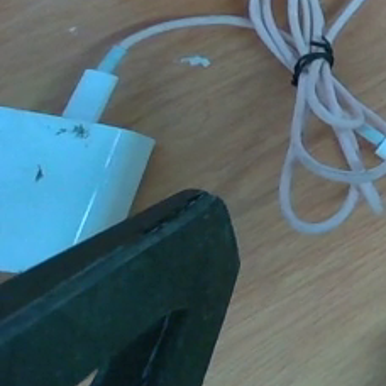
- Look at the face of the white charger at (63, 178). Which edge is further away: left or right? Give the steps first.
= Normal (right, down, forward): [-0.23, -0.15, -0.96]
Result: Left.
